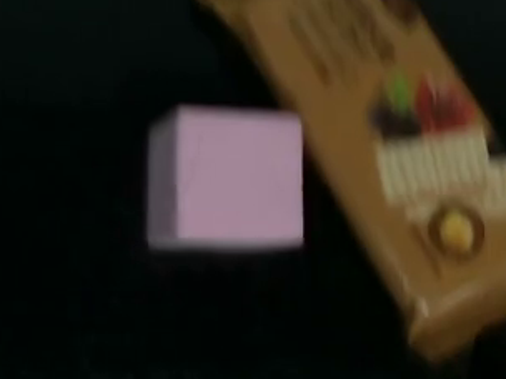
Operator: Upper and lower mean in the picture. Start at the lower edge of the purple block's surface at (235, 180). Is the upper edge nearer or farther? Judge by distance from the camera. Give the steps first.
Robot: Normal (right, down, forward): [0.30, -0.18, -0.94]
Result: farther
